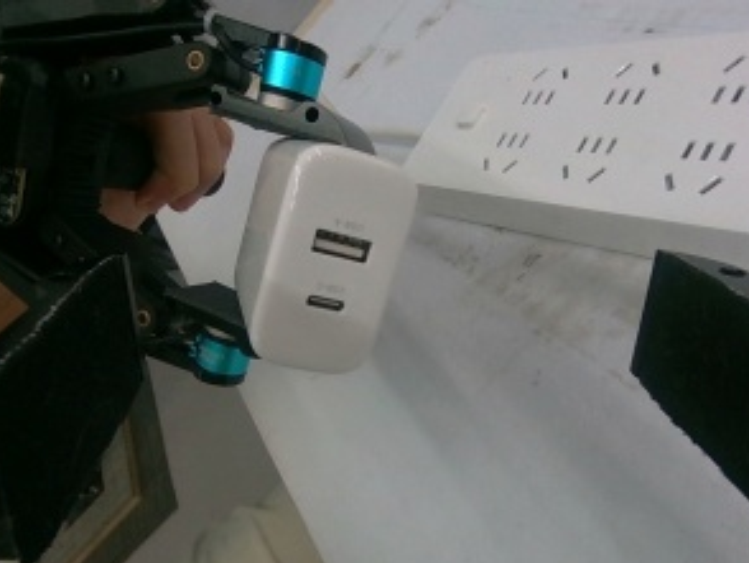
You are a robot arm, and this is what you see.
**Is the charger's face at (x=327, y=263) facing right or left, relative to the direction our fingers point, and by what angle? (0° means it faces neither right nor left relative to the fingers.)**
7 degrees right

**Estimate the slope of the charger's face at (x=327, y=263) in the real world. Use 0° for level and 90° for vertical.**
67 degrees

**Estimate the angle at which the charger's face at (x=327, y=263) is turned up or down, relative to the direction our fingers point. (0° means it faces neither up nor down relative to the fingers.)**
1 degree up

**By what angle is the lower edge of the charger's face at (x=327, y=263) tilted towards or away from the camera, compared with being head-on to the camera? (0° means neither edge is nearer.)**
12 degrees away

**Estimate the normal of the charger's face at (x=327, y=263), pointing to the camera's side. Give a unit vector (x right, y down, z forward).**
(0.19, 0.24, -0.95)

